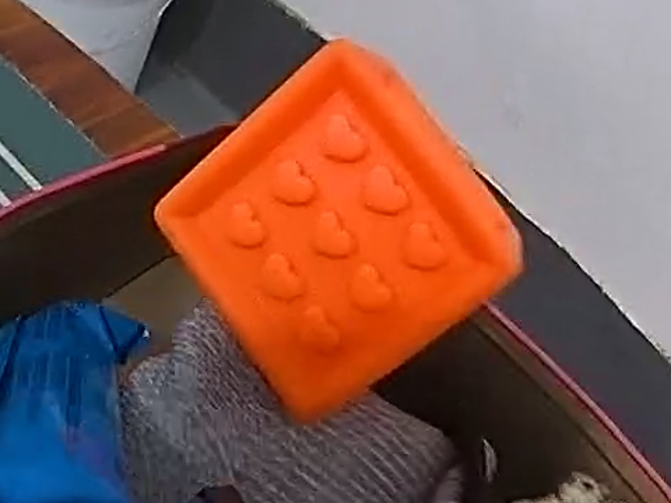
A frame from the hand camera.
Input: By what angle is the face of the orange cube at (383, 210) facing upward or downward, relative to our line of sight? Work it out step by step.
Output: Normal (right, down, forward): x=-0.18, y=0.11, z=-0.98
Result: 4° down
